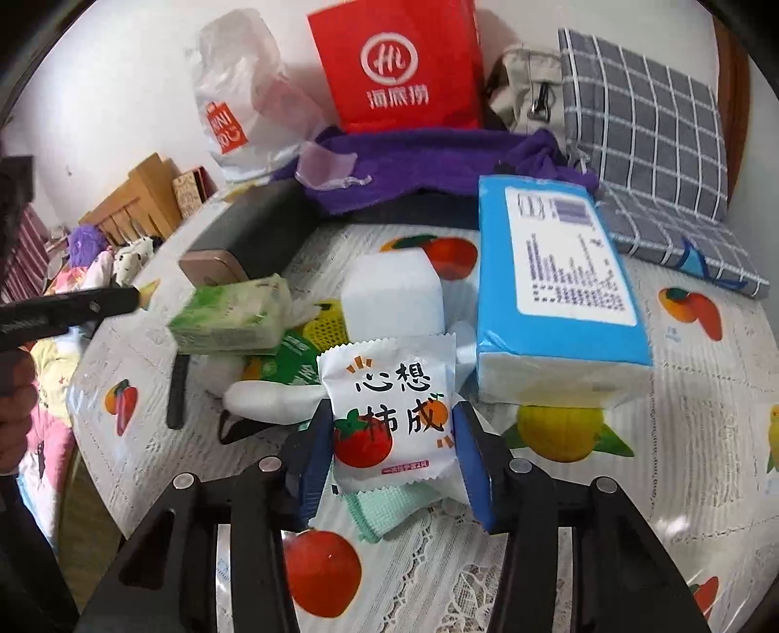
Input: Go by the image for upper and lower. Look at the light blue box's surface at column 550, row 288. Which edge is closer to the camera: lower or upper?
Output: The lower edge.
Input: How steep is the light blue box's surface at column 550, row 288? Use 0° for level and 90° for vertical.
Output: 1°.
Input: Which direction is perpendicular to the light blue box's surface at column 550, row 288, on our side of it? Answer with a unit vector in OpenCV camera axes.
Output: (-0.19, -0.60, -0.78)
